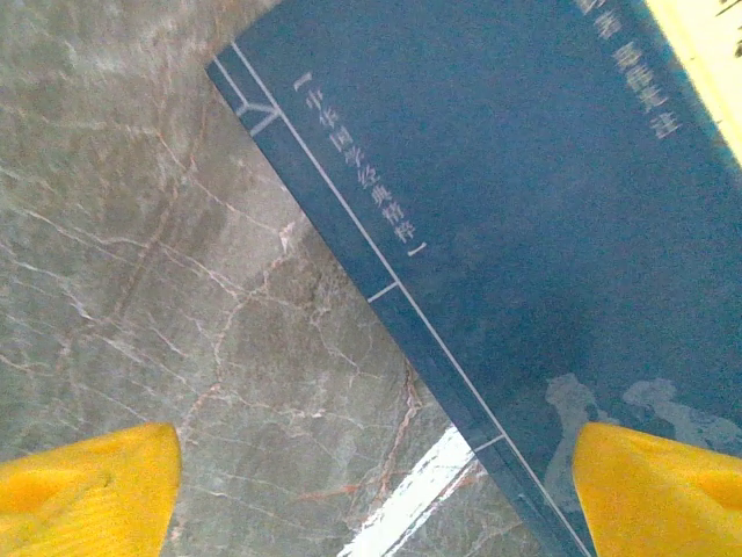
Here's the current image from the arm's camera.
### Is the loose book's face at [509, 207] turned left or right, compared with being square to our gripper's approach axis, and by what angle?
5 degrees left

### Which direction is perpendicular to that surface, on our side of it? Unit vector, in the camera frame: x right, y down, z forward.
x=-0.09, y=0.22, z=-0.97

